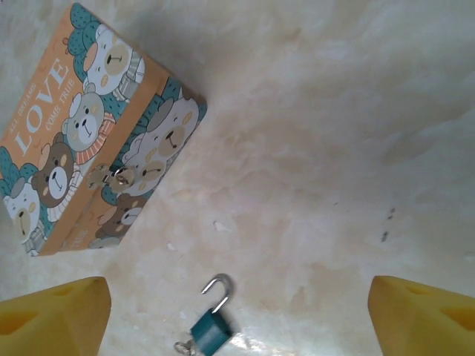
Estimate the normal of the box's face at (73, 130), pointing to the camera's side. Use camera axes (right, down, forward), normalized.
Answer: x=-0.49, y=-0.13, z=-0.86
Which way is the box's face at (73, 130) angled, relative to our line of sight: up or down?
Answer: Up
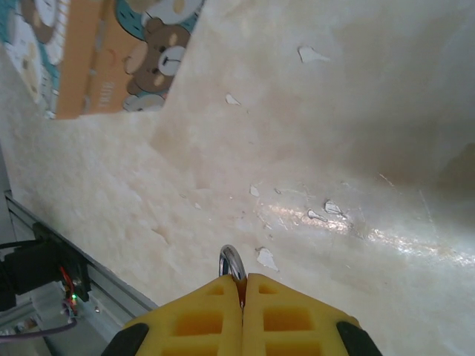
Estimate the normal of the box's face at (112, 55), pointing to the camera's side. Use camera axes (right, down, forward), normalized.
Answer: x=0.62, y=0.73, z=-0.29
